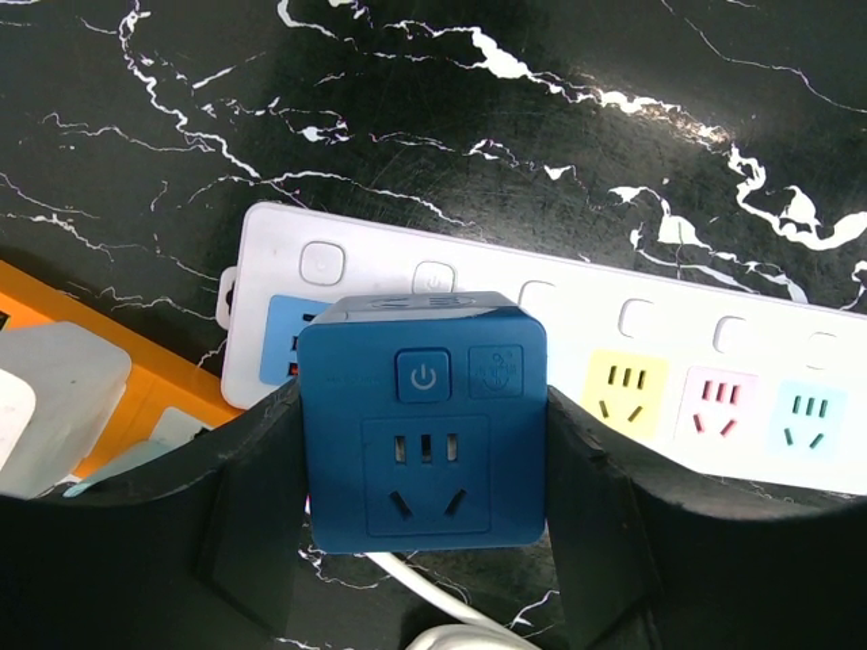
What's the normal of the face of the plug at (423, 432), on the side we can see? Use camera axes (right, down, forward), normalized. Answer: x=0.03, y=0.13, z=-0.99
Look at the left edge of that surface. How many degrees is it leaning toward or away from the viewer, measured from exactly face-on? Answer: toward the viewer by 1 degree
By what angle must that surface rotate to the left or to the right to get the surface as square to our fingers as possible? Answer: turn it to the left by 2 degrees
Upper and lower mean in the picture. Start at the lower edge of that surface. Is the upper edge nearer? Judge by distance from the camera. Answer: yes
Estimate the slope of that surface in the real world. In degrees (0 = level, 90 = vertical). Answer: 4 degrees
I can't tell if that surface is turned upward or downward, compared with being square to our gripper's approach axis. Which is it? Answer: upward
